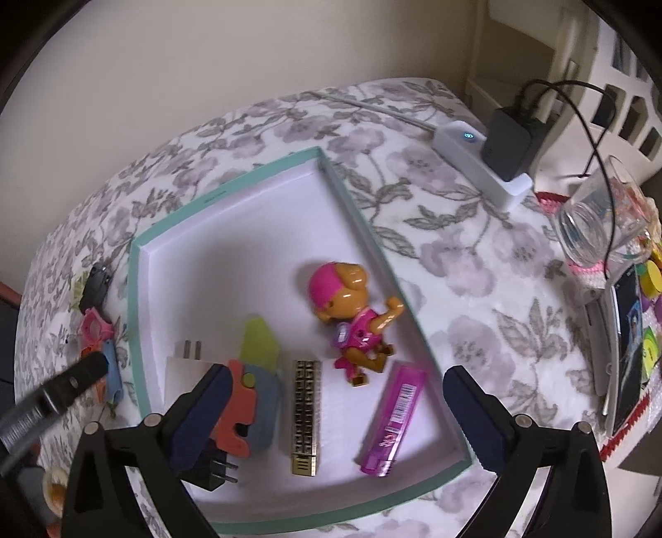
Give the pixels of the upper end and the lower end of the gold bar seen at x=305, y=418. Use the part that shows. x=309, y=360 and x=303, y=476
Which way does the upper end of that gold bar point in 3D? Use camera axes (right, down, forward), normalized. [0.06, -0.90, 0.42]
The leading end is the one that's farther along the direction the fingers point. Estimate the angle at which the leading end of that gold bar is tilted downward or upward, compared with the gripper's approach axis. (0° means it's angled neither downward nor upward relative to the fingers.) Upward by 55 degrees
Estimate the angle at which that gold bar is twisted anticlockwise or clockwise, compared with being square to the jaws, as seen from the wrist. Clockwise by 4 degrees
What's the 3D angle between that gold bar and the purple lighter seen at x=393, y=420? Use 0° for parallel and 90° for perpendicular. 16 degrees
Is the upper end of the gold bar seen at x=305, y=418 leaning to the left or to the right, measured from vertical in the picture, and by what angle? To the right by 3 degrees
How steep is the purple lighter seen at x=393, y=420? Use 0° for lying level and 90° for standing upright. 1 degree
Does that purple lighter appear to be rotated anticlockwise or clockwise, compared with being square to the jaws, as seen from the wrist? Clockwise
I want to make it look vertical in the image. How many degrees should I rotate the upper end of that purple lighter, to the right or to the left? Turn it to the left by 20 degrees
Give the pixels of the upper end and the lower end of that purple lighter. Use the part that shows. x=411, y=363 and x=371, y=476
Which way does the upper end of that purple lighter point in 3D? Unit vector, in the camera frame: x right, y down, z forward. [0.32, -0.88, 0.36]
